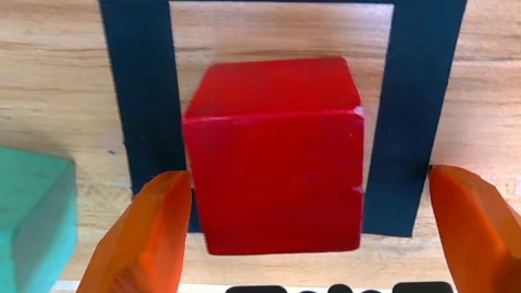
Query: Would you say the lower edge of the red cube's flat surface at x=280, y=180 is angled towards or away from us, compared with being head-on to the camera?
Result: Away
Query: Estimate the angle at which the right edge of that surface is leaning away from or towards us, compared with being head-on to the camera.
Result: Towards by 1°
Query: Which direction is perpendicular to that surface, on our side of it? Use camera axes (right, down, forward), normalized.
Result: x=-0.06, y=0.47, z=-0.88
